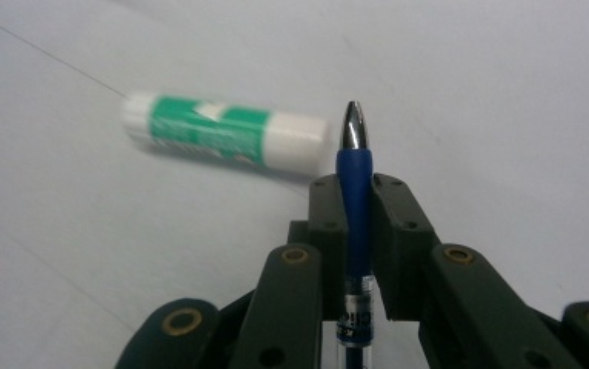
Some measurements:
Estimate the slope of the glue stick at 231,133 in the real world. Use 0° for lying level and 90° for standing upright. 0°
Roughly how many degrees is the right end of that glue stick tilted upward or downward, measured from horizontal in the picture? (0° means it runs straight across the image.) Down by 11°
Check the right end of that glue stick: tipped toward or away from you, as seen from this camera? Toward
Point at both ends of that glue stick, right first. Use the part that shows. 324,152 and 121,112
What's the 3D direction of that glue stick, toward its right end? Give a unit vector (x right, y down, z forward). (0.95, 0.21, -0.24)
